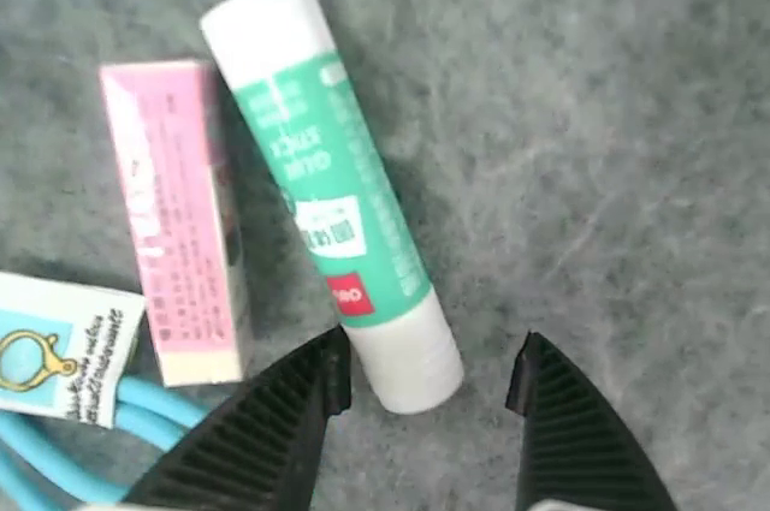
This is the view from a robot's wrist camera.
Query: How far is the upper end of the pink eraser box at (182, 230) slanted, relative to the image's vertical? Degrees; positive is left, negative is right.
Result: 11
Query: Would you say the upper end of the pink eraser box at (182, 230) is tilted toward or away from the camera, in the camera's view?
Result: toward the camera
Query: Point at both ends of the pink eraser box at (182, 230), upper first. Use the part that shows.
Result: (148, 62) and (214, 386)
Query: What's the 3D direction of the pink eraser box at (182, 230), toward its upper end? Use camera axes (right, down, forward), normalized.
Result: x=-0.08, y=-0.95, z=-0.31
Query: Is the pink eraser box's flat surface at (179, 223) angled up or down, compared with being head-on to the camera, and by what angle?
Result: down by 15°
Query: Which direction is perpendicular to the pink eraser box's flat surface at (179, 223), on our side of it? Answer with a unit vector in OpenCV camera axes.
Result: x=0.07, y=0.30, z=-0.95
